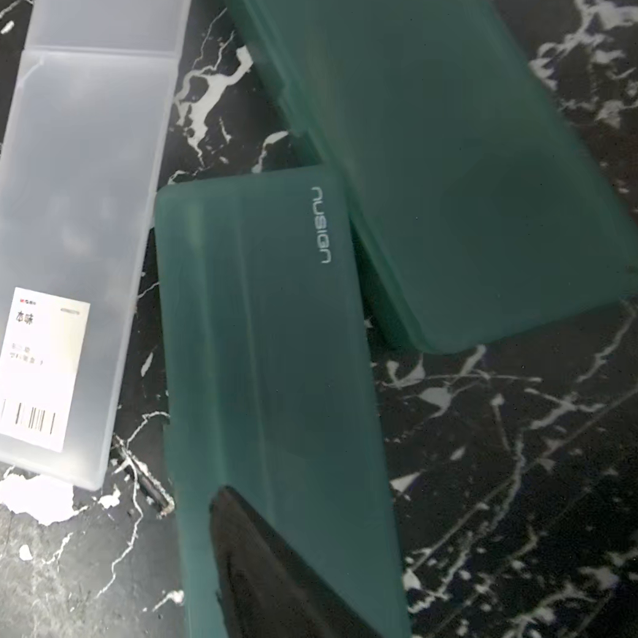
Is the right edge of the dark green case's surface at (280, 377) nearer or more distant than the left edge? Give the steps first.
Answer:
Normal (right, down, forward): (0.34, -0.06, -0.94)
Result: more distant
